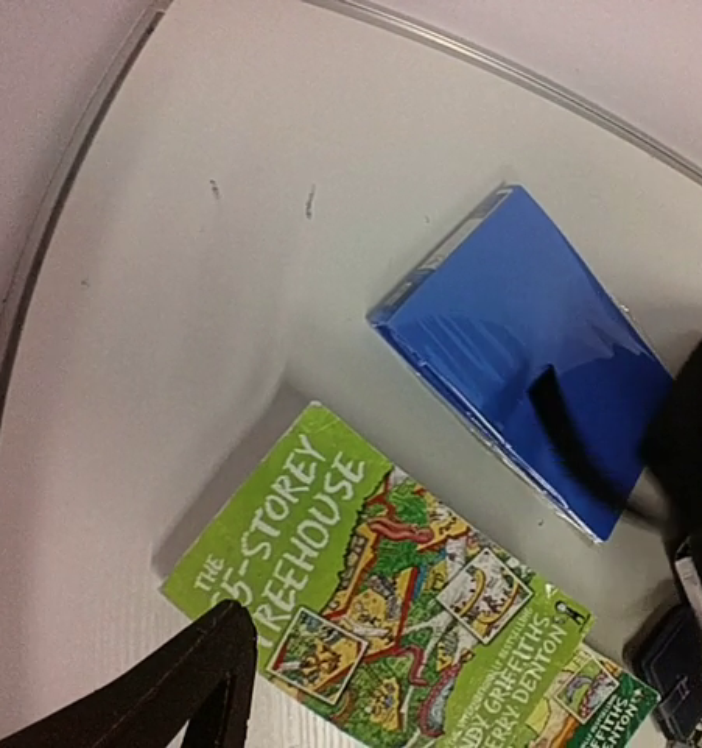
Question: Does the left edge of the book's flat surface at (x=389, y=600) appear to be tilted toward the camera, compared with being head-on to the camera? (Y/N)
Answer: Y

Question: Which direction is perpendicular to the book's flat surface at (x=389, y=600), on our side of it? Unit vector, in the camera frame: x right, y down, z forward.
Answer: (0.09, -0.27, -0.96)

